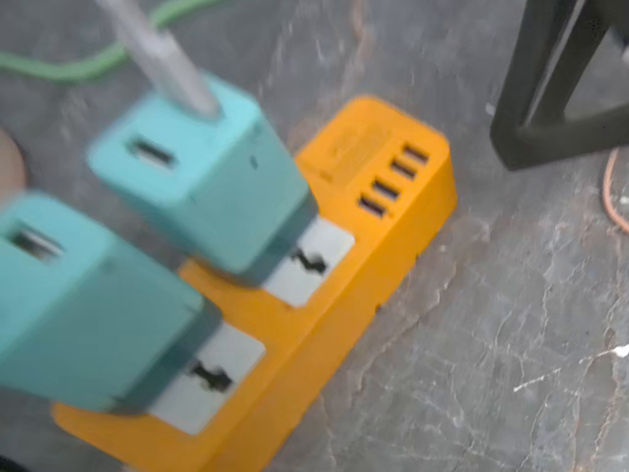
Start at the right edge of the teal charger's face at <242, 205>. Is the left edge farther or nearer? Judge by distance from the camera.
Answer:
nearer
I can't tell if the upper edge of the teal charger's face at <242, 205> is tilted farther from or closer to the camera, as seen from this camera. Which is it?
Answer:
closer to the camera
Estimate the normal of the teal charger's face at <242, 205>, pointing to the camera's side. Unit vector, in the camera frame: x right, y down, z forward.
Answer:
(0.73, 0.35, -0.58)
